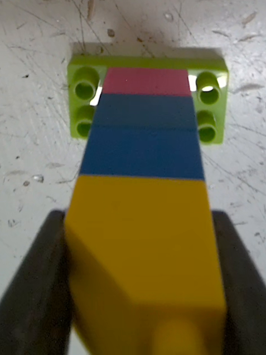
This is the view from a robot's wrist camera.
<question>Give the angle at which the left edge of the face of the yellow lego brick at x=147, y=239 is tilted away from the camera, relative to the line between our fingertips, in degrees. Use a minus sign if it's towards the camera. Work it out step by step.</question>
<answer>Normal (right, down, forward): (-0.01, -0.67, -0.75)
Line between the fingertips: (1.00, 0.00, -0.02)
Result: 0</answer>
